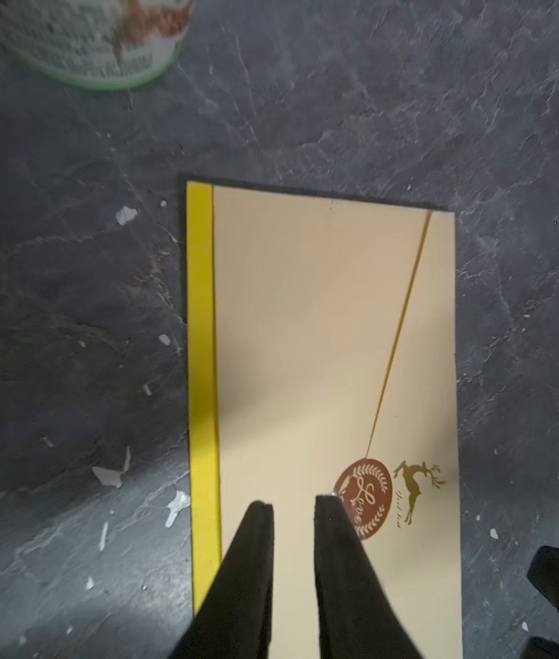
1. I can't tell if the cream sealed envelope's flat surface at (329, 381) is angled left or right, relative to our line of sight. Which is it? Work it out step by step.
Normal (right, down, forward): [0.35, 0.04, -0.93]
Result: Right.
